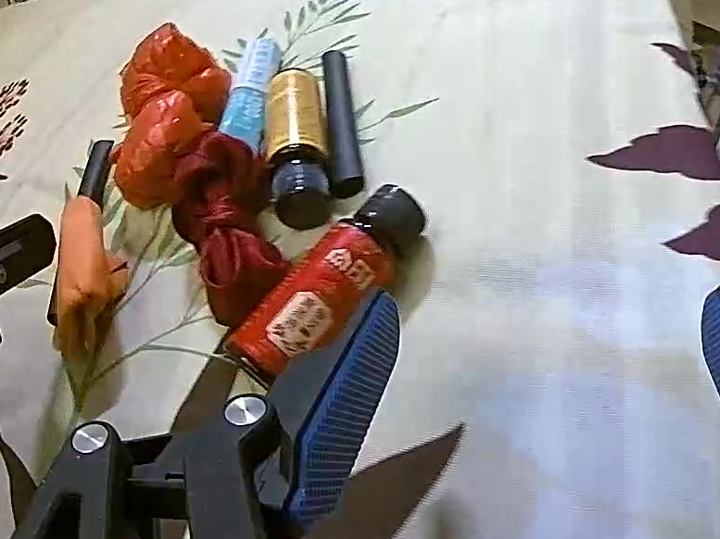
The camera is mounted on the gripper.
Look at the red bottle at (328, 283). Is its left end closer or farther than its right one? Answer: closer
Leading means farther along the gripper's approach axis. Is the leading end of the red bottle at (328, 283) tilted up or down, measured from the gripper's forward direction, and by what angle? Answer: up by 24 degrees
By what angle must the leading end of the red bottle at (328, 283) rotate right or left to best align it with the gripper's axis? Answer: turn it left by 32 degrees
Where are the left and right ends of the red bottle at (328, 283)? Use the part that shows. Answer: (244, 367) and (415, 200)
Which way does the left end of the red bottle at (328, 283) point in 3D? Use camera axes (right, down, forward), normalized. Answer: (-0.67, 0.65, -0.36)
